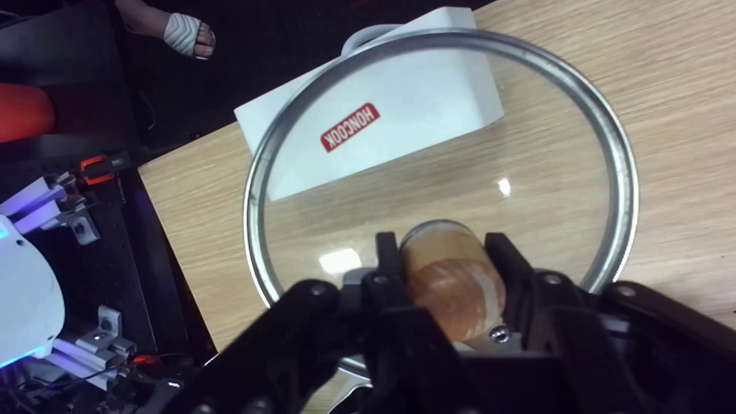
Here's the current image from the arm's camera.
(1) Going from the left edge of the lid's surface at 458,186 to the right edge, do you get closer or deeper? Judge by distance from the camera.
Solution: closer
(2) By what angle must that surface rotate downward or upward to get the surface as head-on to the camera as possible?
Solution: turn it 12° up
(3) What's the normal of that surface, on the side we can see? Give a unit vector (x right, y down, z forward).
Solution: [-0.37, 0.24, -0.90]
